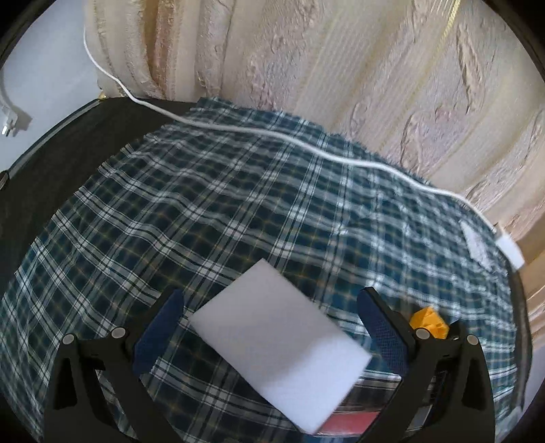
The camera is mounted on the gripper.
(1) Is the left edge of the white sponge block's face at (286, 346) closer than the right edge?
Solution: yes
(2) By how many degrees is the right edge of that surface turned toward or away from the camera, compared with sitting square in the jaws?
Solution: 10 deg away
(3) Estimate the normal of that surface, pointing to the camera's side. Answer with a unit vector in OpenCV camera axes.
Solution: (0.20, -0.54, -0.82)
